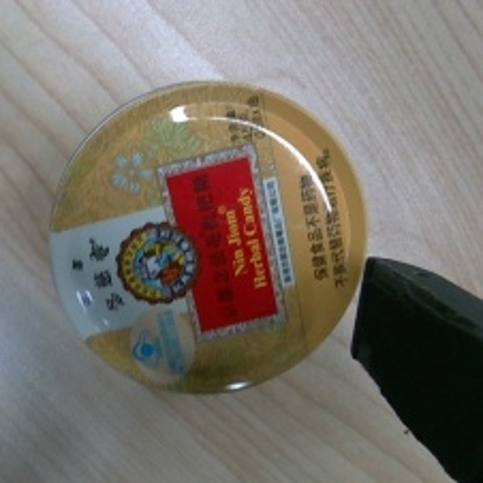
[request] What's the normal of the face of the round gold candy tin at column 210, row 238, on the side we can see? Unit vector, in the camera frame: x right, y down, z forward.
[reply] x=0.24, y=0.21, z=-0.95
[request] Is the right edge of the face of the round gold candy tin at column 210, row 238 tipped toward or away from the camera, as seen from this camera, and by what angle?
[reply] 11 degrees away
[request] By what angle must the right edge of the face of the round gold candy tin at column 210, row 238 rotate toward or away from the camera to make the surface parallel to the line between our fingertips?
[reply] turn it 1 degree toward the camera
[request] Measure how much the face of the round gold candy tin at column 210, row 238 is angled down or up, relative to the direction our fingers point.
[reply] 4 degrees up
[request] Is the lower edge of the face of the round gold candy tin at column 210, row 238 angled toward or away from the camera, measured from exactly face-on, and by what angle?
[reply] 12 degrees away
